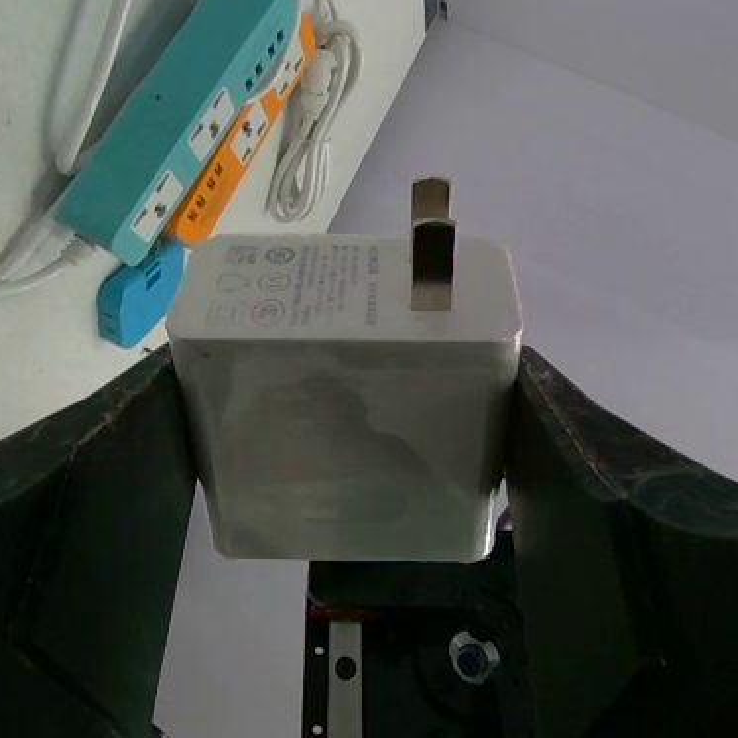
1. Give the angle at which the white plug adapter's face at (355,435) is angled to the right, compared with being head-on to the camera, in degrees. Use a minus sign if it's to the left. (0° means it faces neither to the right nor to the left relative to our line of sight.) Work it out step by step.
Normal (right, down, forward): [-0.03, 0.68, -0.73]
Result: -4
